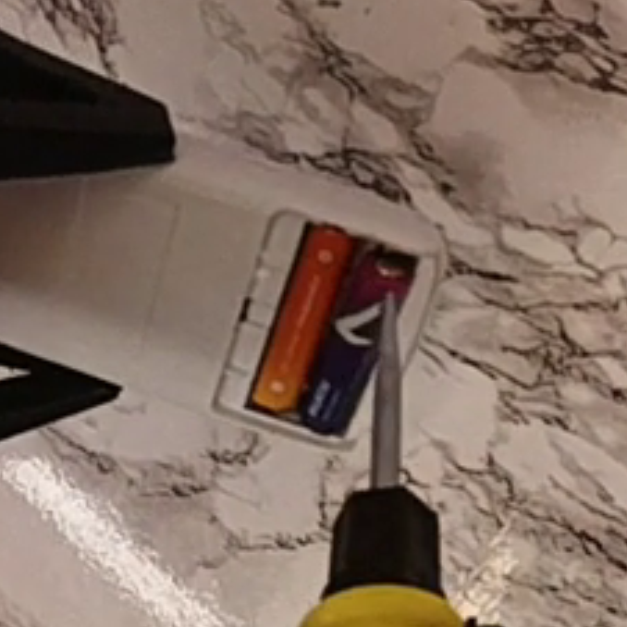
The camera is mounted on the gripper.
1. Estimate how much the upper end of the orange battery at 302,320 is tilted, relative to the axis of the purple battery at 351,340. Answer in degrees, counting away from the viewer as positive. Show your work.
Ends: upper 333,227; lower 270,413
Axis, lower to upper (right, down, forward): [0.28, -0.82, -0.50]
Other ends: upper 383,247; lower 319,433
Other axis, lower to upper: [0.26, -0.82, -0.51]
Result: 0
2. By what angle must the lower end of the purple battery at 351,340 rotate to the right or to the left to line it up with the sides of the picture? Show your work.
Ends: lower 319,433; upper 383,247
Result: turn it 19 degrees to the right
